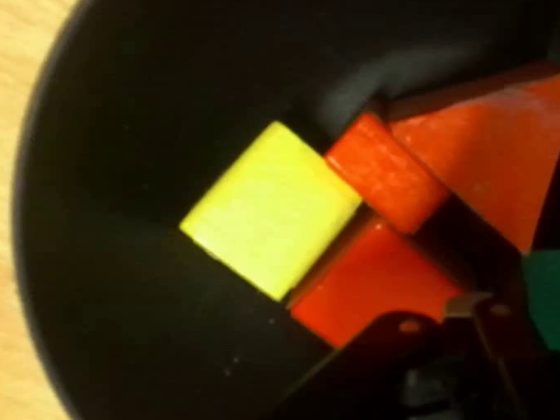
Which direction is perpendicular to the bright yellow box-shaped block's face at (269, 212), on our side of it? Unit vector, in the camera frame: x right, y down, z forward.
[-0.12, 0.21, -0.97]
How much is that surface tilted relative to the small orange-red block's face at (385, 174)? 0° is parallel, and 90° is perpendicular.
6 deg
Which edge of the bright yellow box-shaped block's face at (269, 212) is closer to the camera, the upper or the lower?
upper
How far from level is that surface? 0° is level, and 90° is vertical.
5 deg
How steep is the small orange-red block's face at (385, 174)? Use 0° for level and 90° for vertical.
2 deg
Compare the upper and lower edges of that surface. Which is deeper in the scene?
lower
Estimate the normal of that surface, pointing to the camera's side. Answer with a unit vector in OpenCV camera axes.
[-0.18, 0.29, -0.94]
